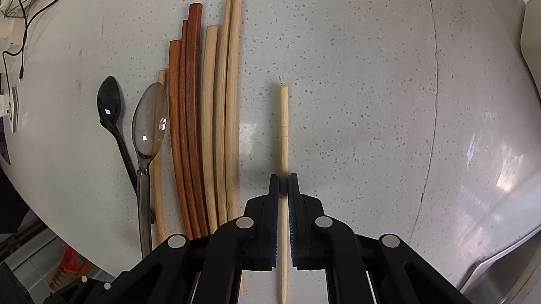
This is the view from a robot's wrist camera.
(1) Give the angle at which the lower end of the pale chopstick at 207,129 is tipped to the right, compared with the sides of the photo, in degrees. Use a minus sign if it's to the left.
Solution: 1
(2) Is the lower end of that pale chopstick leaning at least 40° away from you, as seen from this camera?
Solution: no
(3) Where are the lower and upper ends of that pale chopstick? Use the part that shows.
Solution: 214,233 and 212,25
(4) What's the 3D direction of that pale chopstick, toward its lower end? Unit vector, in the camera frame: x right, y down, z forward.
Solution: (-0.05, 0.95, 0.31)
